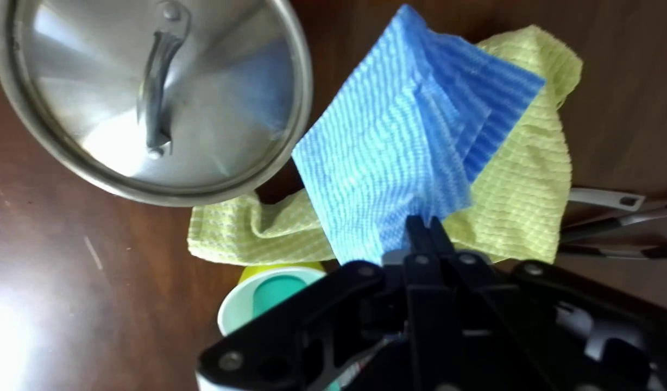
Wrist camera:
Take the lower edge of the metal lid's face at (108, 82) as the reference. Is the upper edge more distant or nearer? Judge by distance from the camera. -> nearer
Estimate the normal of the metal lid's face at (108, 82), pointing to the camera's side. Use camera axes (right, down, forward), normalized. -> x=0.09, y=0.53, z=-0.84
